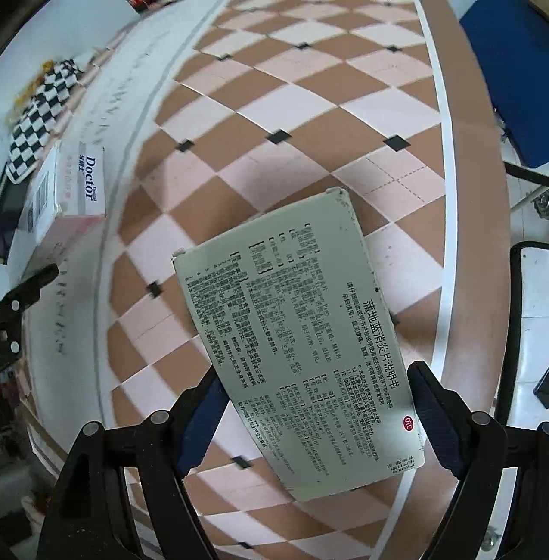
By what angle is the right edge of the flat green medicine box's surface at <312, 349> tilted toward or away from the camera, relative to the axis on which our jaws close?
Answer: 0°
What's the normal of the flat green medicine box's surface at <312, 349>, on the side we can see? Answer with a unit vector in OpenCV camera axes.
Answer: [-0.16, 0.03, -0.99]
